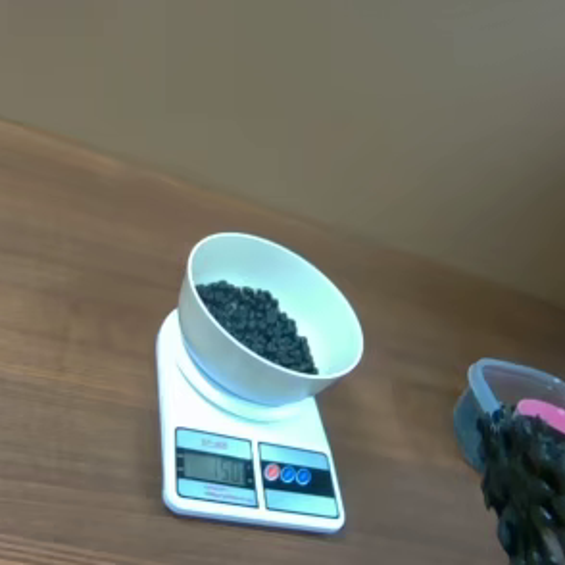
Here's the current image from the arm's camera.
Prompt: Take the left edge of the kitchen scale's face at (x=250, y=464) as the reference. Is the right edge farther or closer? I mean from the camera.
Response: Farther.

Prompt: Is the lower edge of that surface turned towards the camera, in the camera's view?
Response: Yes.

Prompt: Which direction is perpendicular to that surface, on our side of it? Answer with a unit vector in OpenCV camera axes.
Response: [0.50, -0.62, -0.60]

